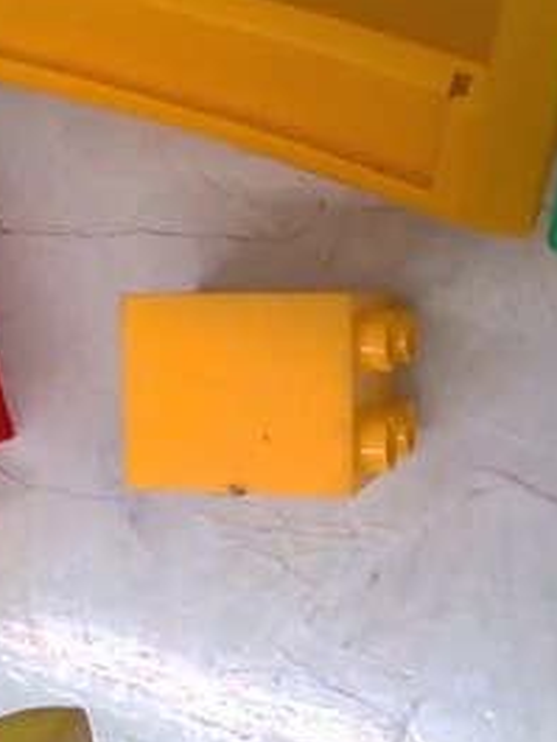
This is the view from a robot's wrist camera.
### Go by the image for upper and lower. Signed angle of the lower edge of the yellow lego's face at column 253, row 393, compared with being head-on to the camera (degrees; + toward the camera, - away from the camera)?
-6

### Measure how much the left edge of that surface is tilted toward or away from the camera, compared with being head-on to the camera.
away by 19 degrees

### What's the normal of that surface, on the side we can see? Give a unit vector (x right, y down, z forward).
x=-0.30, y=0.08, z=-0.95

